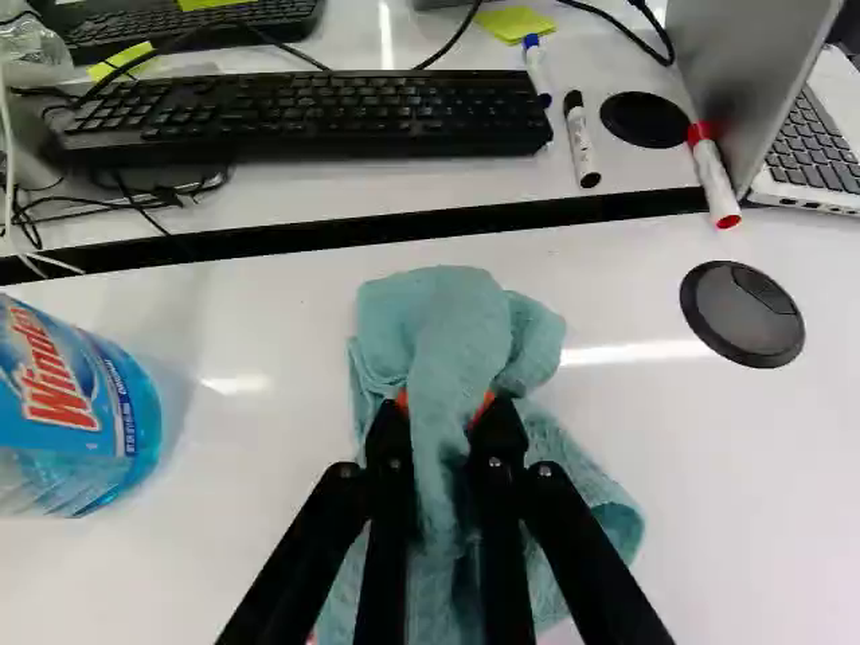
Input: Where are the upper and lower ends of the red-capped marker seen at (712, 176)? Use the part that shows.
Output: (695, 123) and (729, 228)
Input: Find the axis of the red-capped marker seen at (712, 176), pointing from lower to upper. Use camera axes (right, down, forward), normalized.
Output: x=0.15, y=-0.89, z=0.43
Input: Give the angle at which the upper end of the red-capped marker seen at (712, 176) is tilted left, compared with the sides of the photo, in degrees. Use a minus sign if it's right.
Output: 18
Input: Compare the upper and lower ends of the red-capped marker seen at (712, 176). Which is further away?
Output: upper
